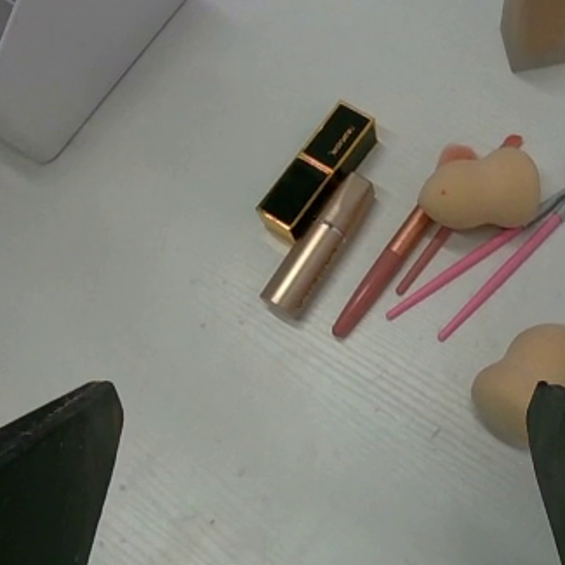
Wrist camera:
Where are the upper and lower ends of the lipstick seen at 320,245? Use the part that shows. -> 368,181 and 273,309
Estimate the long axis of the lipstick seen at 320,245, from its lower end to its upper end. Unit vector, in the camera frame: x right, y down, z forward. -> [0.59, -0.79, 0.15]
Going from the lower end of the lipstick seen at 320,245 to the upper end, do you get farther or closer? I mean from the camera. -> farther
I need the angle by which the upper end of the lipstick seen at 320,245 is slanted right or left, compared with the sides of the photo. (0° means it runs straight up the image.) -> 37 degrees right
